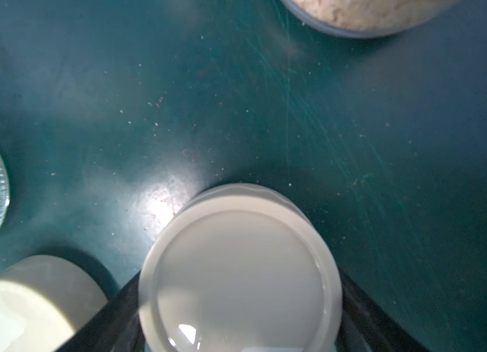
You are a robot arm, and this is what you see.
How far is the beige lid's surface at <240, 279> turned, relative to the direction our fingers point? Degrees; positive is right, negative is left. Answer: -2
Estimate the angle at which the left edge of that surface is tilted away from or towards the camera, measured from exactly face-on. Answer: 0°
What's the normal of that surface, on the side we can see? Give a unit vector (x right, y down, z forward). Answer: x=0.01, y=0.05, z=-1.00
